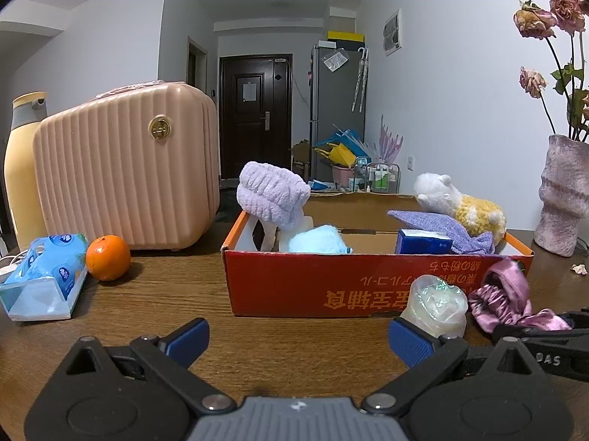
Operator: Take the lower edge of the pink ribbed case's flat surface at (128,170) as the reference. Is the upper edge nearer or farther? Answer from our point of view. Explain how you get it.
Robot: Normal (right, down, forward): x=0.07, y=0.33, z=-0.94
Result: Nearer
